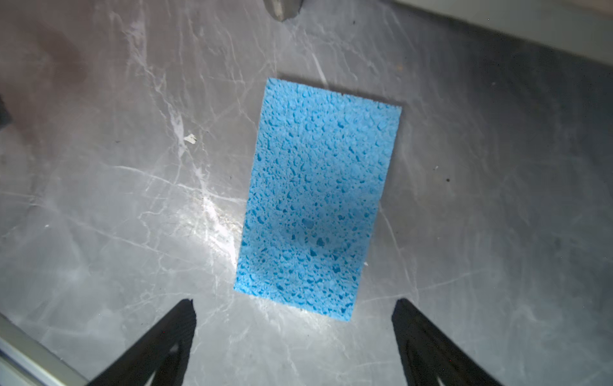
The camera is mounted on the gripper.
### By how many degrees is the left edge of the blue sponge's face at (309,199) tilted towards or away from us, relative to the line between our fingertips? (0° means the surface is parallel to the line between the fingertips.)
away from us by 5 degrees

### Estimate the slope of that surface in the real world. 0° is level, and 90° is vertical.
1 degree

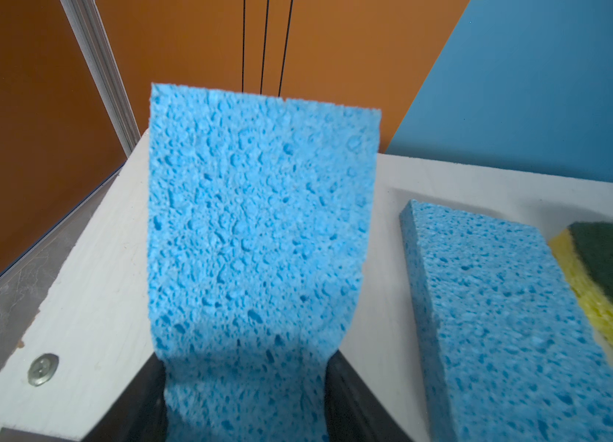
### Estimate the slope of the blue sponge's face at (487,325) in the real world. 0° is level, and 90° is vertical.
1 degree

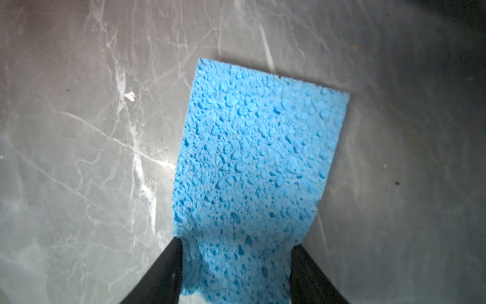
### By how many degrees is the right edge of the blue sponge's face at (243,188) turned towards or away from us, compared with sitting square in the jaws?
towards us by 10 degrees

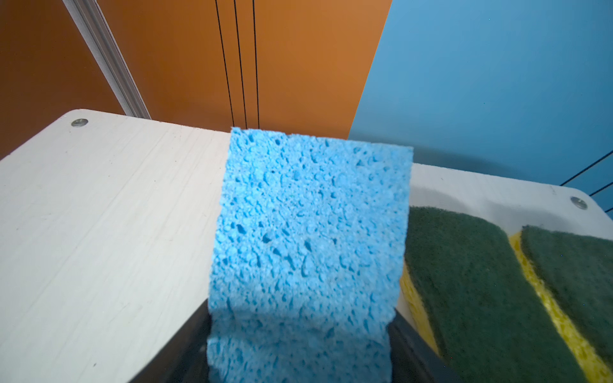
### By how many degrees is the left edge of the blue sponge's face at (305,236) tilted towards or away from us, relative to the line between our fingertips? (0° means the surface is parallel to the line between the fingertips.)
0 degrees

